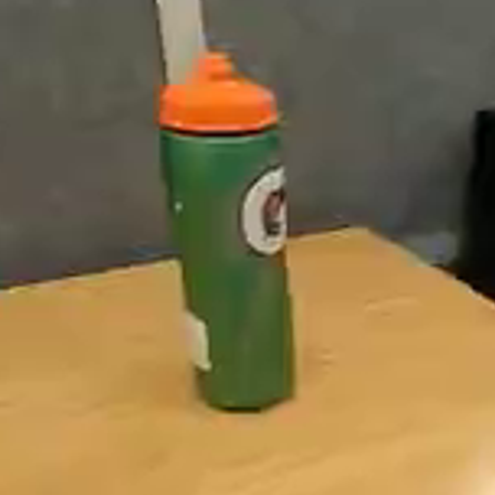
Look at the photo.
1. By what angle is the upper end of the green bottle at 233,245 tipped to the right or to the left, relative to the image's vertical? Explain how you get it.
Ends: upper 215,53; lower 249,409
Result: 5 degrees left
